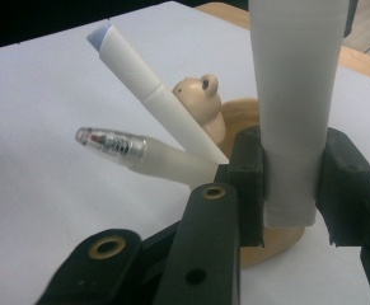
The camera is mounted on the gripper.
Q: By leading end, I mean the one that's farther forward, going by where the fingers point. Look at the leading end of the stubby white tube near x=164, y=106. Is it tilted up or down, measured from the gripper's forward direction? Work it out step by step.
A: Ends: lower x=219, y=168; upper x=97, y=30
Axis, upper to lower (right, down, forward): (0.62, 0.68, 0.40)
Fingers: (0.27, -0.31, 0.91)
Result: Down.
